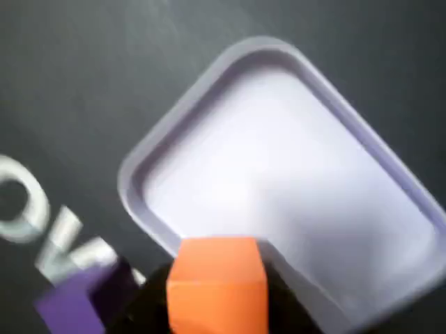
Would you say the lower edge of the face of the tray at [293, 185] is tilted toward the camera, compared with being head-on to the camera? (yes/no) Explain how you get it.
Normal (right, down, forward): x=-0.10, y=0.23, z=-0.97
Result: No
